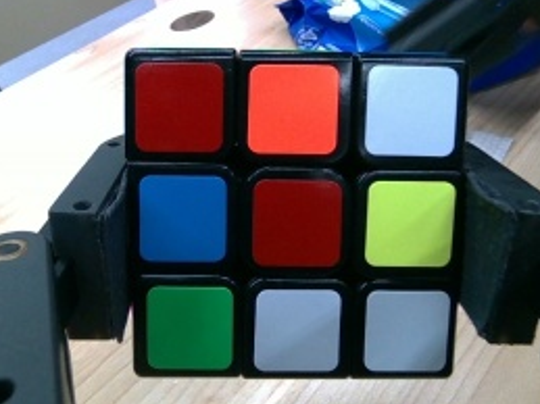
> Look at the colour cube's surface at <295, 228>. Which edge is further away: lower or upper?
lower
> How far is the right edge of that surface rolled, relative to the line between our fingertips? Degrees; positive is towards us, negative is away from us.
1
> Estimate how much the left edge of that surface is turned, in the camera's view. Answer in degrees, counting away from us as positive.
-6
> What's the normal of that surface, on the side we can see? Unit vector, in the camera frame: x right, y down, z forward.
x=0.05, y=0.16, z=-0.99
